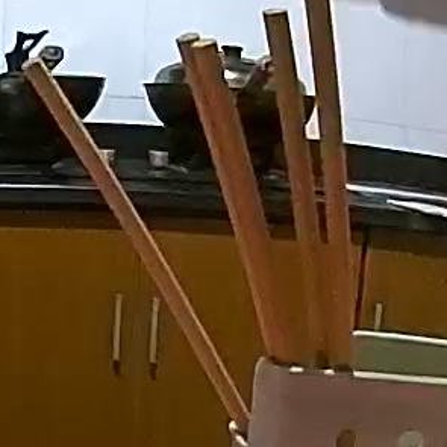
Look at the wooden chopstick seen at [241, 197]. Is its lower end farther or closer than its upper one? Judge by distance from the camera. farther
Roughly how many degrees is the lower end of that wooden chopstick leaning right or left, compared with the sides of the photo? right by 16°
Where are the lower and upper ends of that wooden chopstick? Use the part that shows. [284, 364] and [191, 33]
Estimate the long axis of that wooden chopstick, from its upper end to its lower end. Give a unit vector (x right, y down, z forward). (0.23, 0.83, 0.51)
